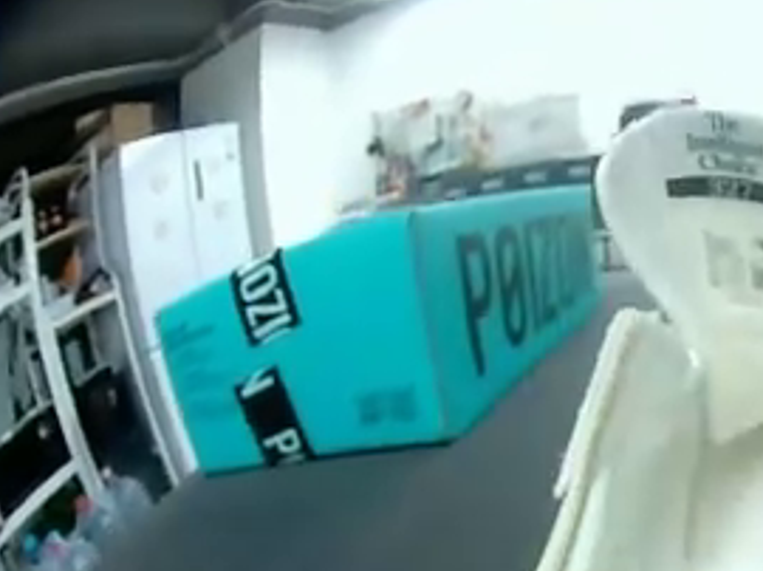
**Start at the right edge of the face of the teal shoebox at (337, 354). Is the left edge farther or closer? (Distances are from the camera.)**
Farther

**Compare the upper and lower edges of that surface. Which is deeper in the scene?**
Lower

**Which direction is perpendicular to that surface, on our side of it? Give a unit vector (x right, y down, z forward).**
x=-0.52, y=0.21, z=-0.83

